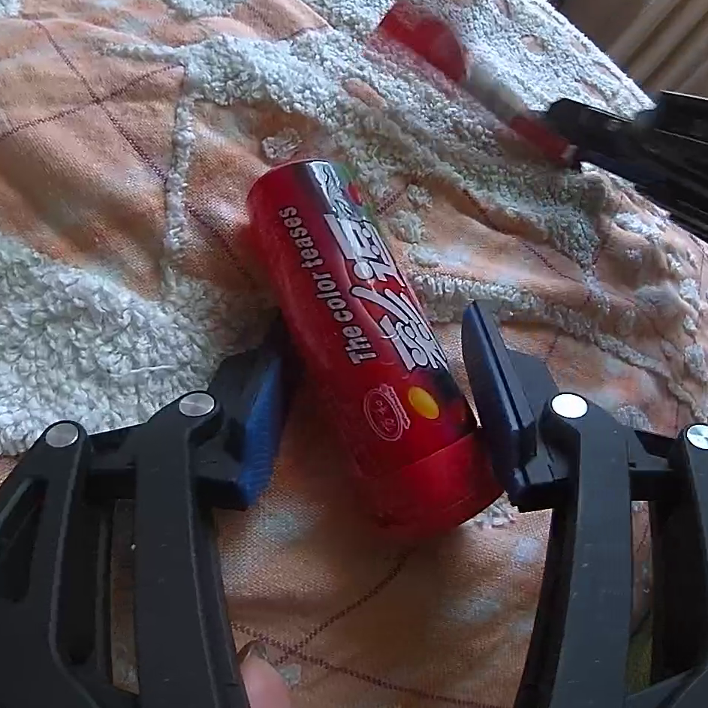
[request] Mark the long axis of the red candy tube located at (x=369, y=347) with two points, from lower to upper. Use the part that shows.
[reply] (x=458, y=526) and (x=286, y=161)
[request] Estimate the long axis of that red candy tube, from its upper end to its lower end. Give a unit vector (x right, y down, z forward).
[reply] (0.40, 0.90, -0.17)
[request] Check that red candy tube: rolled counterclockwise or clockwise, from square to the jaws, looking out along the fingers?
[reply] CCW
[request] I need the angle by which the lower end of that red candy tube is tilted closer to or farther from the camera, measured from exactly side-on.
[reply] 12 degrees closer
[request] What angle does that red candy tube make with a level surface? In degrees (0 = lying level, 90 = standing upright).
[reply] 4 degrees
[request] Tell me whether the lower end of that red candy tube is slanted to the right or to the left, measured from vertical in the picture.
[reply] right
